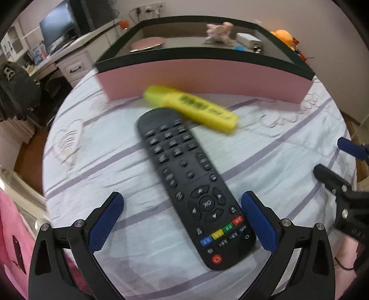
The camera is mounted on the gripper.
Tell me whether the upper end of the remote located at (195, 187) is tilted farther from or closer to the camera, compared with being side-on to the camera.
farther from the camera
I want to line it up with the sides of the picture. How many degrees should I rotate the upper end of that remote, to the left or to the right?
turn it to the right by 28°
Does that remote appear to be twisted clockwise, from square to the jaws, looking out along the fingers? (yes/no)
no
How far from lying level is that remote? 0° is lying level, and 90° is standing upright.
3°
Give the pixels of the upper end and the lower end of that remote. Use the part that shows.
(153, 108) and (237, 264)
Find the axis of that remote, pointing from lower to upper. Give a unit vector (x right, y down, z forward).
x=-0.45, y=-0.81, z=0.38
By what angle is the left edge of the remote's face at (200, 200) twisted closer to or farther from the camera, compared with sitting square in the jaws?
farther from the camera by 3°
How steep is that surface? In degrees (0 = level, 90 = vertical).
2°
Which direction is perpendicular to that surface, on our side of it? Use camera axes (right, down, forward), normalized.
x=-0.01, y=-0.42, z=-0.91
